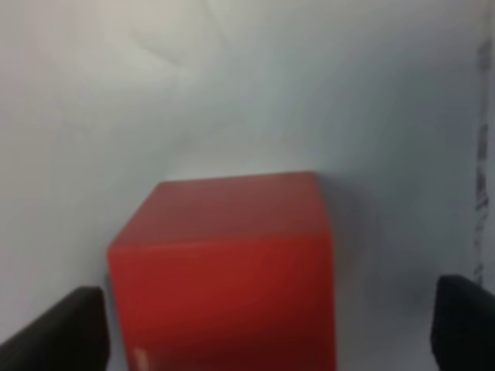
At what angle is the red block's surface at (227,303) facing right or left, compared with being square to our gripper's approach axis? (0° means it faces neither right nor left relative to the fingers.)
Left by 1°
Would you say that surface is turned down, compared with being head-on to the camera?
Yep
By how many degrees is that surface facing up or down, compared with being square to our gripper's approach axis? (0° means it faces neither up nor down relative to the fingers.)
Up by 6°
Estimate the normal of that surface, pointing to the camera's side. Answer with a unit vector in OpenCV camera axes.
[-0.01, 0.27, -0.96]
